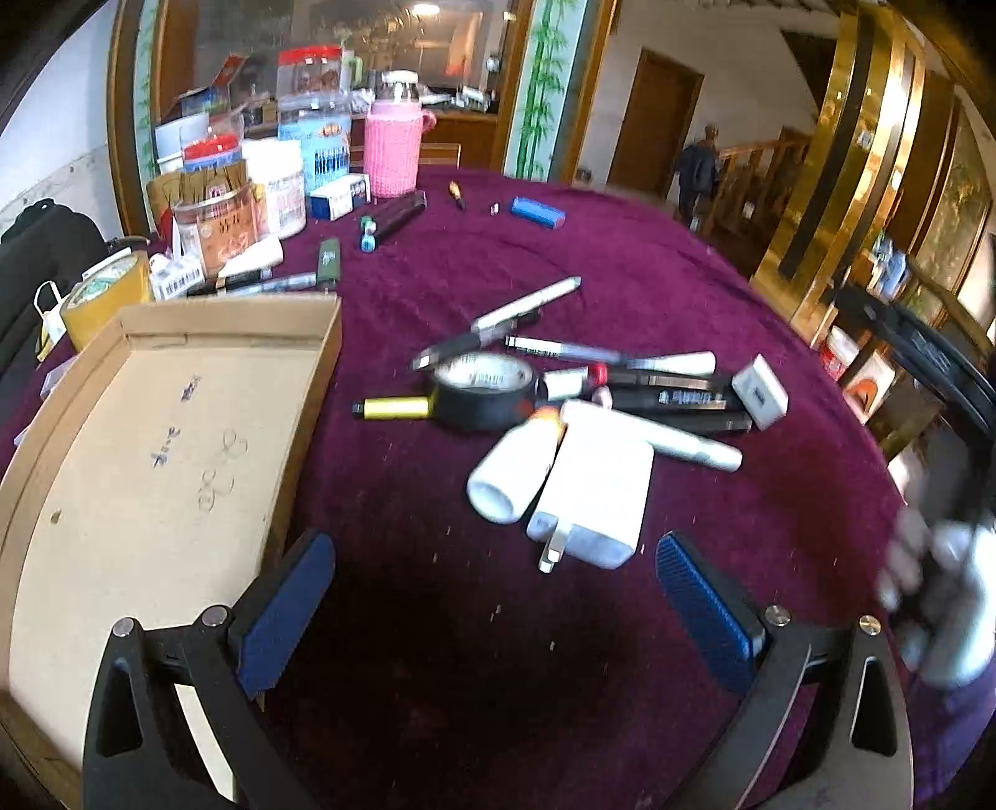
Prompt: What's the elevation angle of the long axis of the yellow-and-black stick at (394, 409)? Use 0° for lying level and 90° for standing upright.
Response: 0°.

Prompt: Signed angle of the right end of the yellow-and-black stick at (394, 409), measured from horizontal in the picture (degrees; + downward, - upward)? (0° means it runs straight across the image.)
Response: -3

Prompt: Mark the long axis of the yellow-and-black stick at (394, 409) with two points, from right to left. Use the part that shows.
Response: (434, 407) and (353, 410)

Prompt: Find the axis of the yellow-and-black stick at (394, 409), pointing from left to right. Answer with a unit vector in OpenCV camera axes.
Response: [0.97, -0.04, 0.25]

